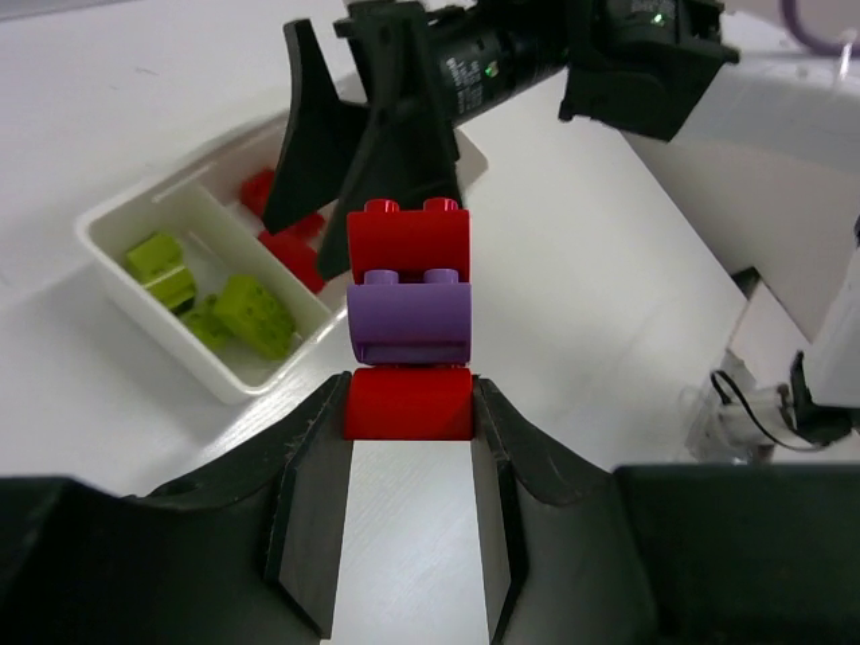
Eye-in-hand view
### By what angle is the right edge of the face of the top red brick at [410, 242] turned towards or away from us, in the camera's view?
6 degrees towards us.

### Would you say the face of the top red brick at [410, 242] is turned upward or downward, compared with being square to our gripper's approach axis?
Upward.

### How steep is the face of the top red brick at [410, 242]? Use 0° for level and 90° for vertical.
50 degrees.

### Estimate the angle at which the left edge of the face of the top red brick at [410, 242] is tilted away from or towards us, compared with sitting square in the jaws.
3 degrees away from us.

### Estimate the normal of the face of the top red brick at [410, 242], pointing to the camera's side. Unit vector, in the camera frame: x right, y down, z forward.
(-0.06, 0.28, -0.96)

